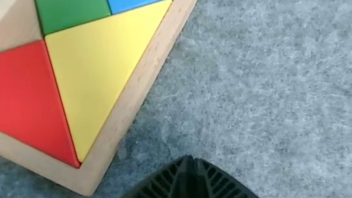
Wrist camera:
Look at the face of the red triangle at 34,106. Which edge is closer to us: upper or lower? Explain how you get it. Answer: Normal (right, down, forward): [-0.09, -0.27, -0.96]
Result: The lower edge.
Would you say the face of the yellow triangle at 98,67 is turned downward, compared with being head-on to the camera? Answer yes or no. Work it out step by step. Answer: Normal (right, down, forward): [-0.06, -0.27, -0.96]
Result: No.
